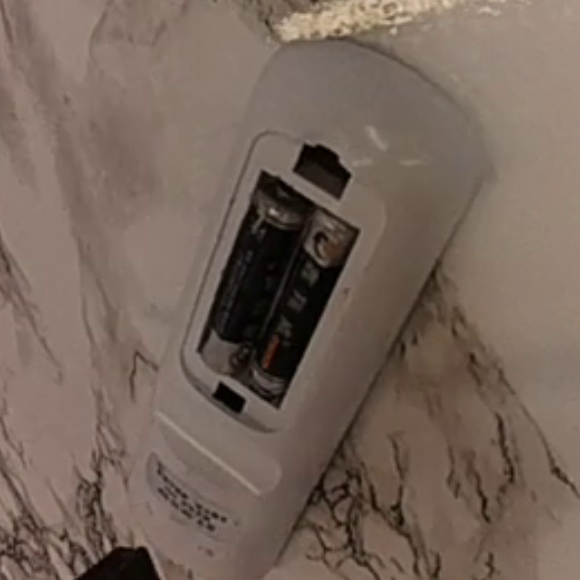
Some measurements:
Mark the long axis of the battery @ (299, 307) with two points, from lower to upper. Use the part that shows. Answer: (260, 397) and (339, 218)
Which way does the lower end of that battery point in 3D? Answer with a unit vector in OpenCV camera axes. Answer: x=-0.33, y=0.77, z=0.54
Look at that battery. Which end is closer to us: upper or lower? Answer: The upper end
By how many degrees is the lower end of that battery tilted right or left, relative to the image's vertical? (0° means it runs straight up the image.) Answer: Left by 24 degrees
